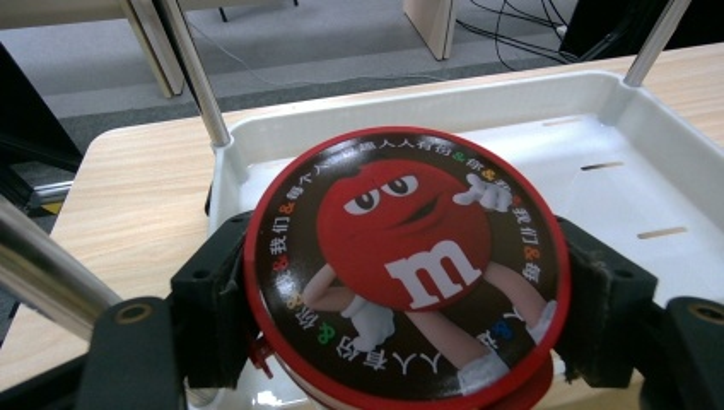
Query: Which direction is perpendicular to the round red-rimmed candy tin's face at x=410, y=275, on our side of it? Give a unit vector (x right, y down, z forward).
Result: (0.00, -0.57, -0.82)
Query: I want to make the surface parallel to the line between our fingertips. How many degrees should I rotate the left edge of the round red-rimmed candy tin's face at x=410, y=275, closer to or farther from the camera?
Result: 0°
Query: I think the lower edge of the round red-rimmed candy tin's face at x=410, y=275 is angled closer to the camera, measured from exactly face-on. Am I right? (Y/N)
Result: Y
